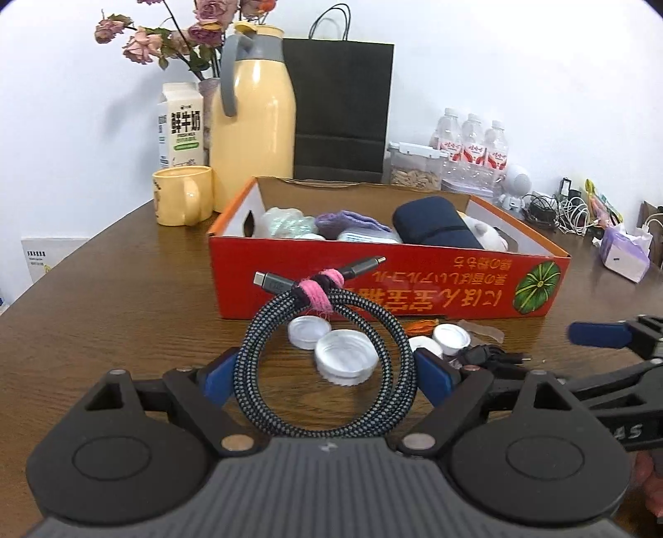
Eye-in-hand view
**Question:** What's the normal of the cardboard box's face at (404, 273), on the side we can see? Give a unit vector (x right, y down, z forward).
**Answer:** [0.09, 0.51, -0.86]

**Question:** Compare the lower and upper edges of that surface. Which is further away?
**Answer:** lower

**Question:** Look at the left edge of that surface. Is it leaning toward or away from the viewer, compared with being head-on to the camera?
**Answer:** toward

